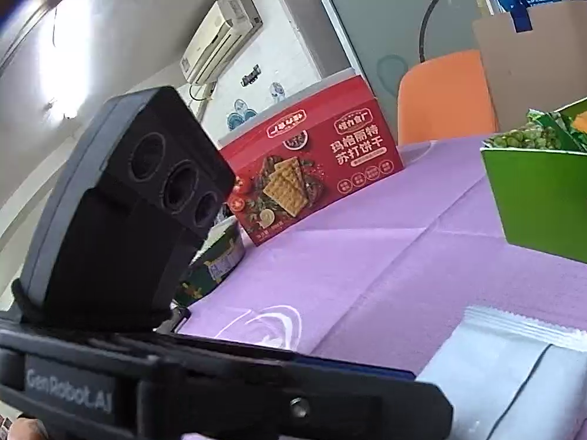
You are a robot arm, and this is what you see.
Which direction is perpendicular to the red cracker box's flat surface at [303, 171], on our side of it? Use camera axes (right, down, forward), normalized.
(-0.08, 0.28, -0.96)
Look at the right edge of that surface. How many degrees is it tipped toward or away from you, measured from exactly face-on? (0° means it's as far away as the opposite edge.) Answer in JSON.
{"direction": "toward", "degrees": 4}
